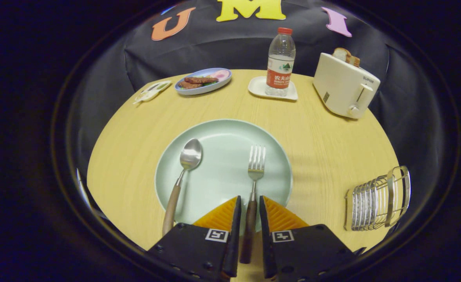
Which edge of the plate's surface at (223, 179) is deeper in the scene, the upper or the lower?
the upper edge

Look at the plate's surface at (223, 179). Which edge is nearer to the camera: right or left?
the right edge

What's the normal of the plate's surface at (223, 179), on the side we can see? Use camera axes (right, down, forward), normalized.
(-0.14, -0.56, -0.82)

